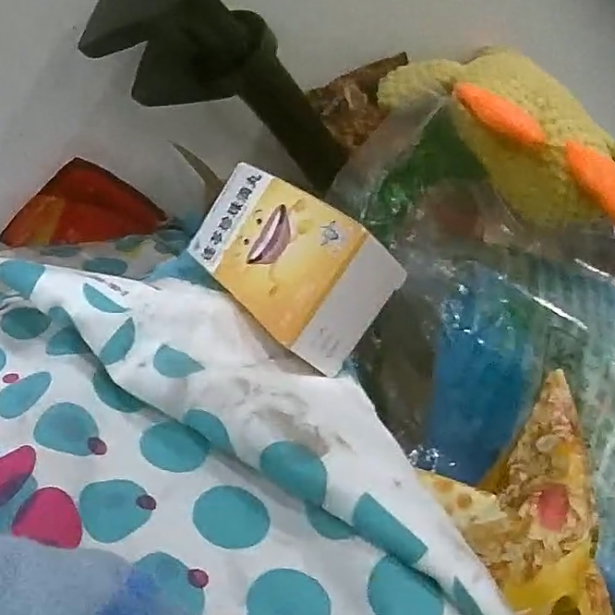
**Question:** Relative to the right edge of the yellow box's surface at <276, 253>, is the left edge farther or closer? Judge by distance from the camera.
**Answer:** farther

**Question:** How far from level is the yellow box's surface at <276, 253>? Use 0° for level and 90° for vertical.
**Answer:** 57°

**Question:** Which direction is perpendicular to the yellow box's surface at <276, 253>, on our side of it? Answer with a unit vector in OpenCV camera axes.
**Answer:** (-0.60, -0.40, -0.69)

